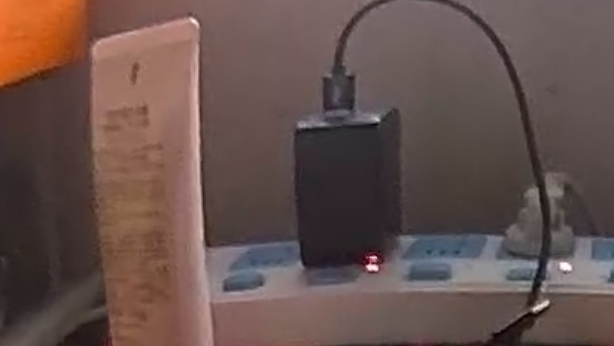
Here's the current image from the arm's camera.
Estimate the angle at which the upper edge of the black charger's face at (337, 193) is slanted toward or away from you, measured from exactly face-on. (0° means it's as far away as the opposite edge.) toward me by 14 deg
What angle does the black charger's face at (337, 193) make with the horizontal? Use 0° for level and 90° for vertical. 90 deg
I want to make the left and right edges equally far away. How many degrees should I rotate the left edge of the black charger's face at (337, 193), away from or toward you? turn it toward me by 7 deg
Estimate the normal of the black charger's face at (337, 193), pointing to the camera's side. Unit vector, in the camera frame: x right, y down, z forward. (-0.14, 0.21, -0.97)
